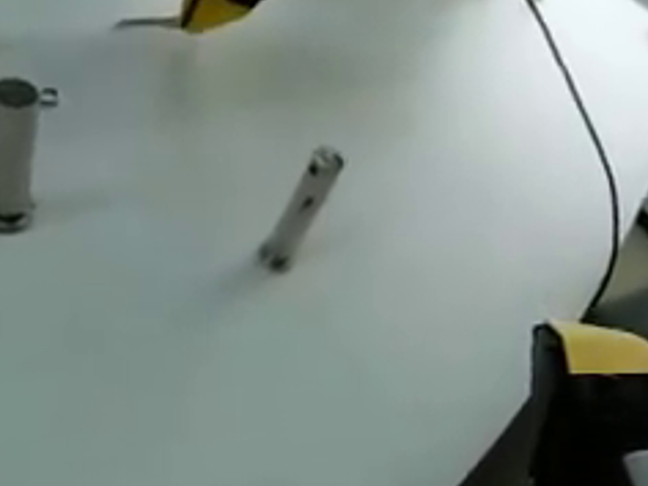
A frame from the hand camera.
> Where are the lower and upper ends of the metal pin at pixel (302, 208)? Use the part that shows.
(269, 267) and (334, 149)
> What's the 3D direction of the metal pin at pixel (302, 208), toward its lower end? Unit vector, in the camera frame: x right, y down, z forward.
(-0.41, 0.66, 0.63)
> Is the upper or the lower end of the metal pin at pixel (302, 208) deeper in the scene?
Lower
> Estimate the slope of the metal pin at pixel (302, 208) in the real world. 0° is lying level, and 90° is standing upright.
88°
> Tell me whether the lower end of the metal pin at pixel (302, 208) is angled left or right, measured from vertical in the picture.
Left
